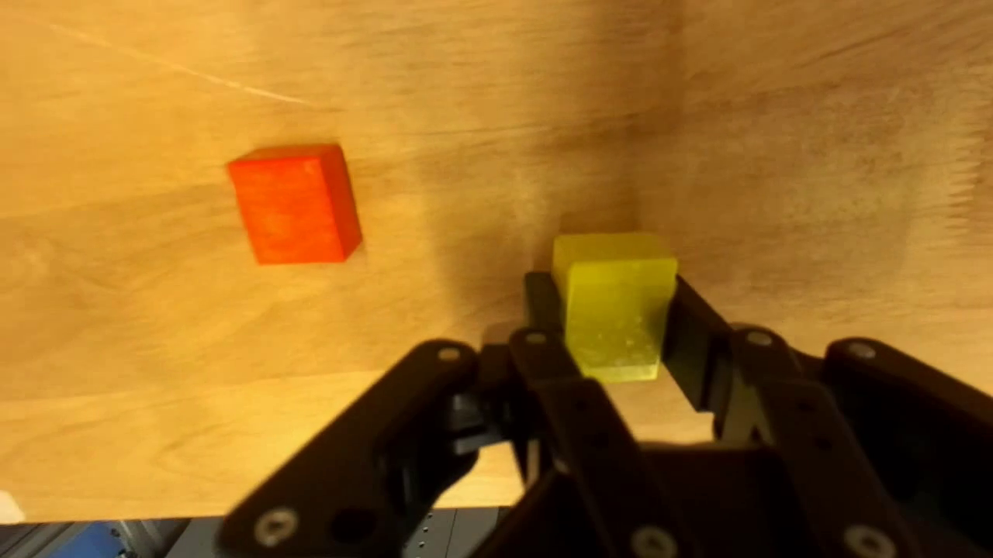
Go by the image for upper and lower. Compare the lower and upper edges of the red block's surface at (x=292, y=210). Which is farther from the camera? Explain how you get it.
Normal (right, down, forward): x=-0.04, y=0.45, z=-0.89
Result: The lower edge
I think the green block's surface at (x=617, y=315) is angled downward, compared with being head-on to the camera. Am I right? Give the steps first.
Normal (right, down, forward): x=0.02, y=0.39, z=-0.92
Result: Yes
